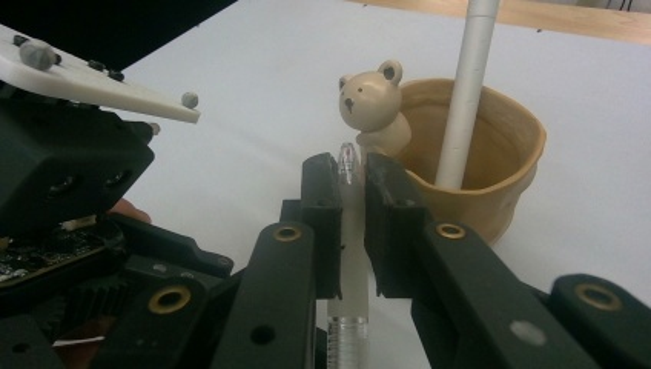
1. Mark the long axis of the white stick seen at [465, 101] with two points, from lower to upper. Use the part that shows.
[447, 188] and [485, 0]
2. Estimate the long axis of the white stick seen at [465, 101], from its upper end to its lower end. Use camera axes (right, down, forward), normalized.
(-0.12, 0.97, 0.23)
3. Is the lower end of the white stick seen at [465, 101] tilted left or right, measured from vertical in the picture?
left
